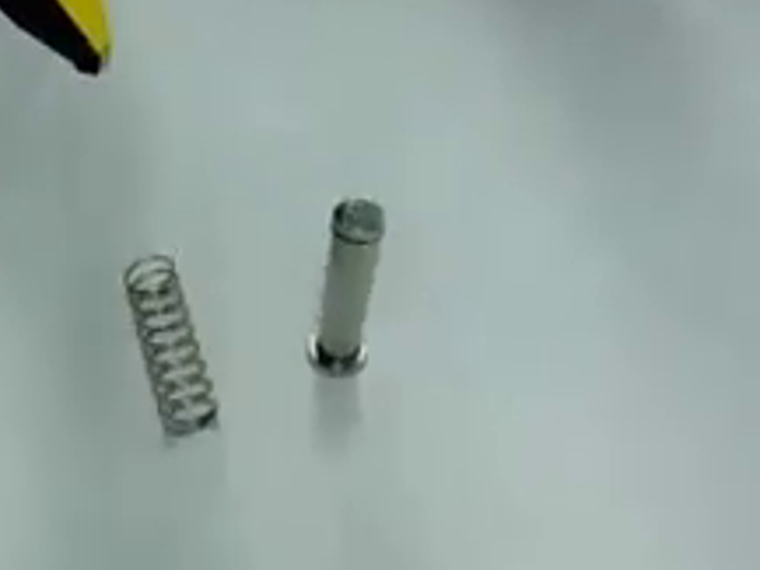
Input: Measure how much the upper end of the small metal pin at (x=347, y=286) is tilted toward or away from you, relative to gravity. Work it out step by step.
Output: Ends: upper (x=361, y=199); lower (x=333, y=374)
Axis, lower to upper (right, down, forward): [0.13, -0.58, -0.81]
Up: [0.13, -0.61, -0.78]
Result: 2° toward
